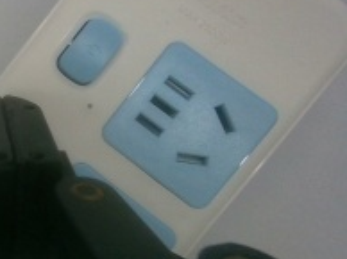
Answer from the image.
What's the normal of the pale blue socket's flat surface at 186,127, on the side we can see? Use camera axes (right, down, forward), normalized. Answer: [0.36, 0.02, -0.93]
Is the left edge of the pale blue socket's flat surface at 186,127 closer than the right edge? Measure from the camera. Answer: Yes.
